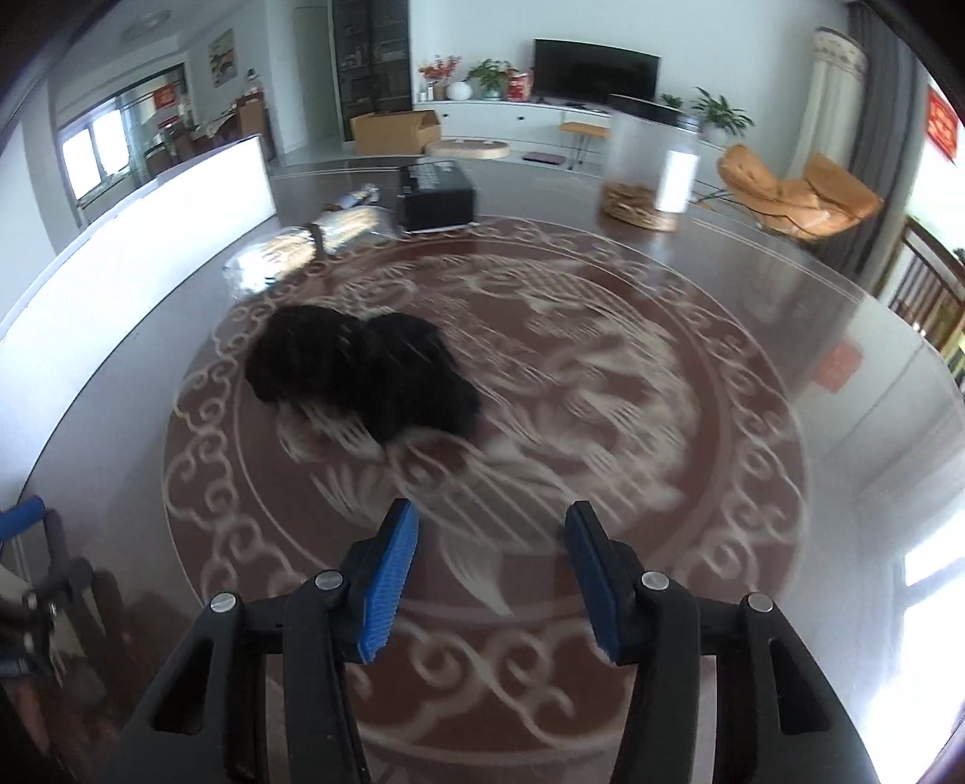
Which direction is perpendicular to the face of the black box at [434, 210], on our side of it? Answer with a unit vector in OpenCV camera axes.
(0.18, 0.75, -0.64)
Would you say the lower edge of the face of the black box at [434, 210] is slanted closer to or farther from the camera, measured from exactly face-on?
Farther from the camera.
